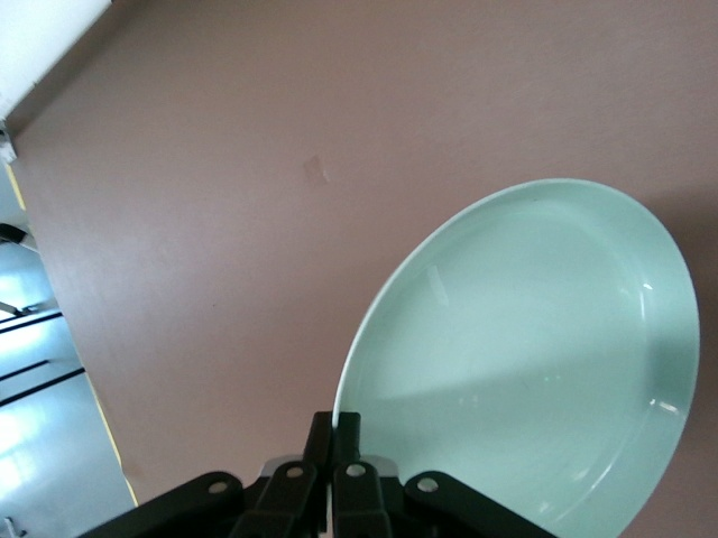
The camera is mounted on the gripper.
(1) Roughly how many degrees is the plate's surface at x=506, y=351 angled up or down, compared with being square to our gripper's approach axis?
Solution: Down by 4°.
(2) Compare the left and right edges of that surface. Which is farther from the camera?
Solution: Right.
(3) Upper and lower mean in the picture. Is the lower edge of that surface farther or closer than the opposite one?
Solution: Farther.
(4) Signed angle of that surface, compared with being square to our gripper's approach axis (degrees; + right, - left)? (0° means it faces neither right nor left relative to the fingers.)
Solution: 14
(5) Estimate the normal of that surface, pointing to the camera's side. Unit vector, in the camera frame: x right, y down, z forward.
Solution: [0.24, 0.14, -0.96]
